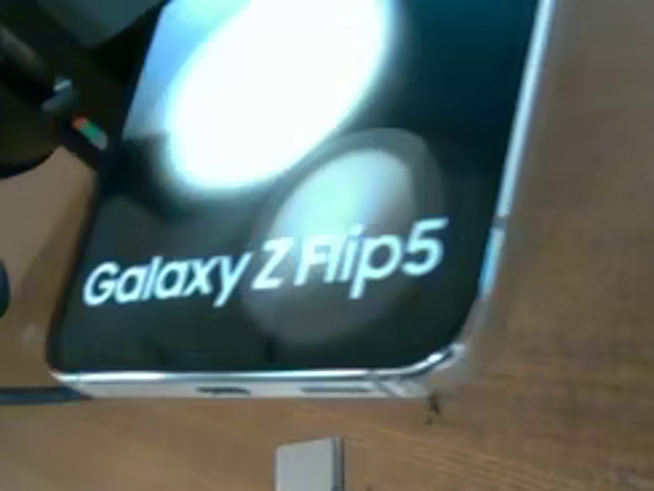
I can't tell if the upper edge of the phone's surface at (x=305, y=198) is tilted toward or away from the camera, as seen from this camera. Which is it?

Away

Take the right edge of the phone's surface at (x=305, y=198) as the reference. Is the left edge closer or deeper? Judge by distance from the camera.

Deeper

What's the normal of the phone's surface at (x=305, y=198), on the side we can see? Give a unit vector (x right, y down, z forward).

(-0.53, -0.51, -0.68)

